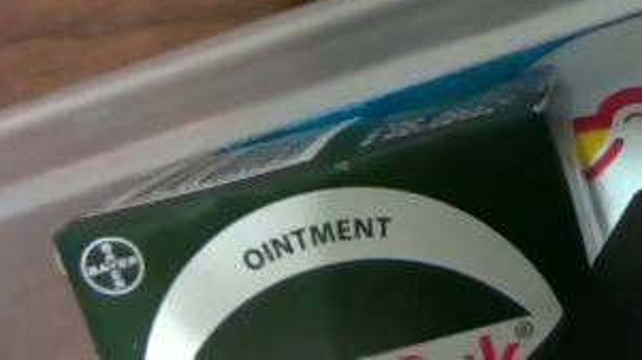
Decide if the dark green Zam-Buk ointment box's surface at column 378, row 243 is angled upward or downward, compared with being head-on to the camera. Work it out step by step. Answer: Normal (right, down, forward): x=-0.45, y=0.31, z=-0.84
Result: down
